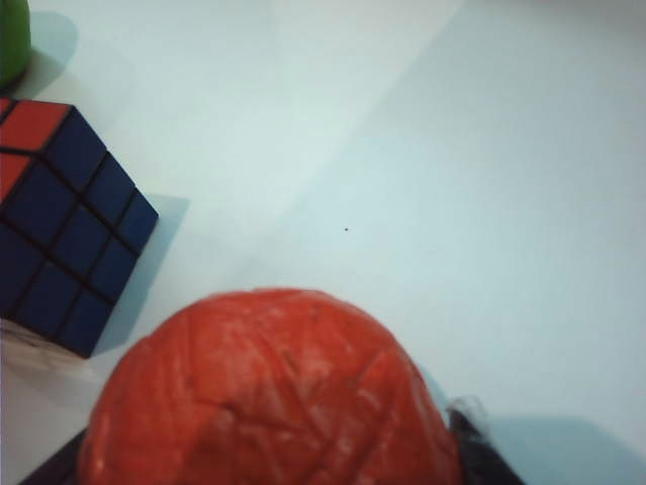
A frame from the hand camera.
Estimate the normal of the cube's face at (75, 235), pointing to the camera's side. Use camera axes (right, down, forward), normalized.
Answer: [0.96, 0.15, -0.22]
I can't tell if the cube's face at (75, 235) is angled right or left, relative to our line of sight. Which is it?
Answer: Right
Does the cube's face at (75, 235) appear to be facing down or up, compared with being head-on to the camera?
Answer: Down
